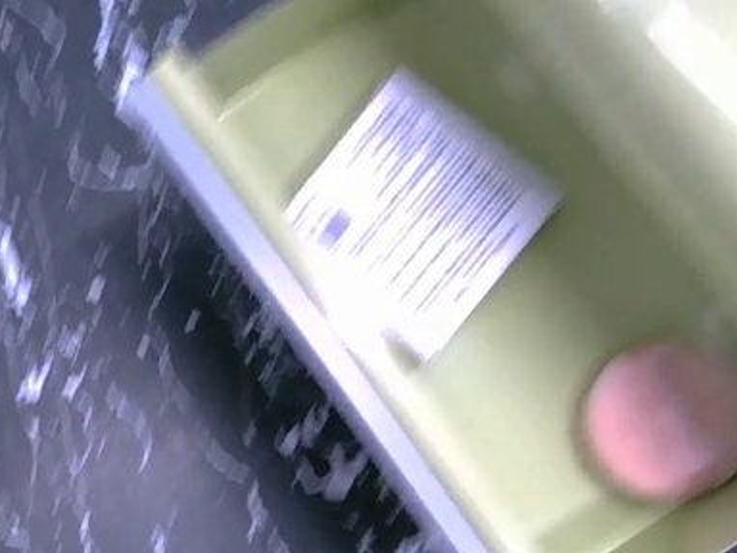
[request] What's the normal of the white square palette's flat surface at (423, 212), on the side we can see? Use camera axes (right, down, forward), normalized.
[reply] (0.28, -0.28, -0.92)
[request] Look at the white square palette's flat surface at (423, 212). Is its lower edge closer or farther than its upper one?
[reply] closer
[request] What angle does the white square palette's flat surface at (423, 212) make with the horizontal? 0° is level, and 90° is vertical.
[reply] 4 degrees
